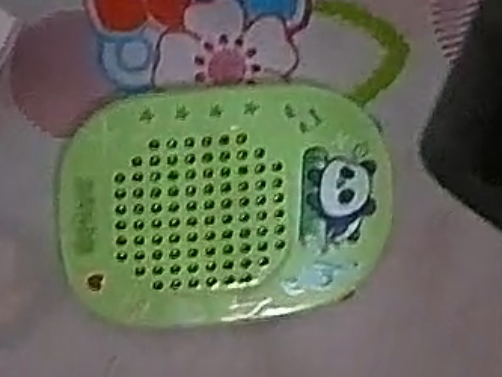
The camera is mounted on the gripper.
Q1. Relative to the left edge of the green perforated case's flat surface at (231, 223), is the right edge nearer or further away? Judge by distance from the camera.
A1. Further away.

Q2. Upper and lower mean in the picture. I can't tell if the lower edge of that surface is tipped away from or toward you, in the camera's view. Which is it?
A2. Away.

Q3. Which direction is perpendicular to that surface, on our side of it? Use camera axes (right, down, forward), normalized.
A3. x=0.17, y=0.12, z=-0.98

